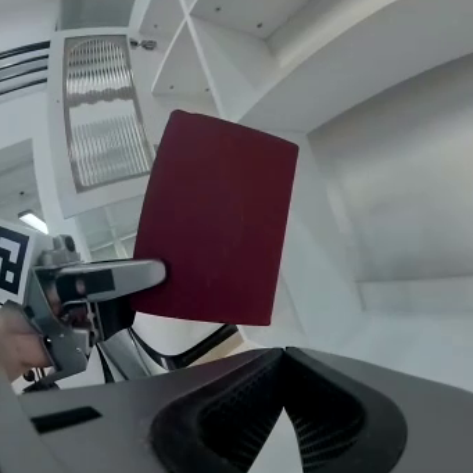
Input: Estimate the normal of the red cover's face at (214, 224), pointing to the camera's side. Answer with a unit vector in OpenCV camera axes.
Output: [-0.02, 0.03, -1.00]
